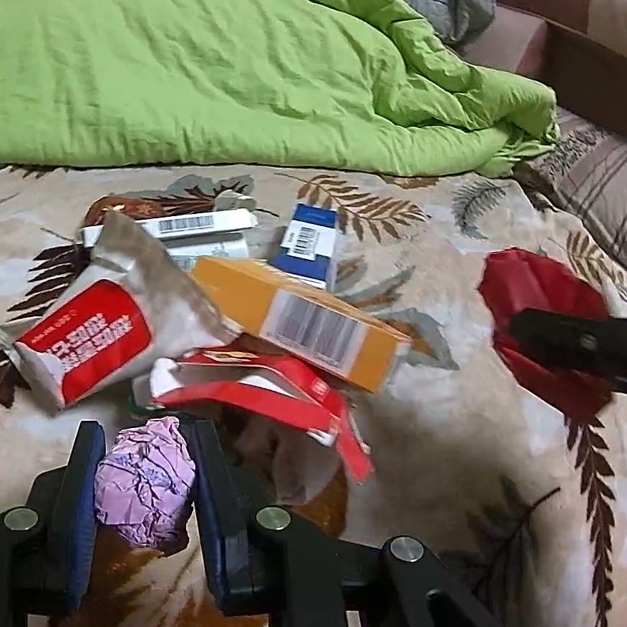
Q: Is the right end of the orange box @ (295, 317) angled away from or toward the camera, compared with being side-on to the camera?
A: Toward.
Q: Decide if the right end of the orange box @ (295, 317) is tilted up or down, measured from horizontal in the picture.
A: Down.
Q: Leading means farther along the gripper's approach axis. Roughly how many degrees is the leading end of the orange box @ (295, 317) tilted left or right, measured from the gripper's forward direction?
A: Left by 42°.
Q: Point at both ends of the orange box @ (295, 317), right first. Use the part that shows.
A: (395, 374) and (193, 263)
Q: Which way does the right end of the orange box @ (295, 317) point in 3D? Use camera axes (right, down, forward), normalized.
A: [0.84, 0.43, -0.34]
